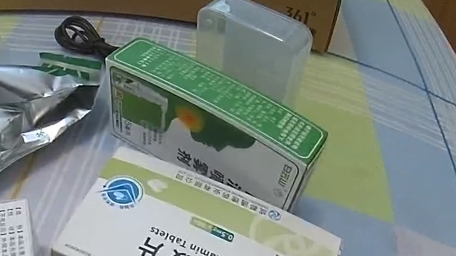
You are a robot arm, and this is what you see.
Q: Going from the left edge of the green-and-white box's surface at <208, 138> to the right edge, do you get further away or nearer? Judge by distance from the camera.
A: Nearer
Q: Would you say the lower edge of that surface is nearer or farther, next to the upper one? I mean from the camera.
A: Farther
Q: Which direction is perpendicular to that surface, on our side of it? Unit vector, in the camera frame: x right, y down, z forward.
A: x=-0.50, y=0.48, z=-0.72
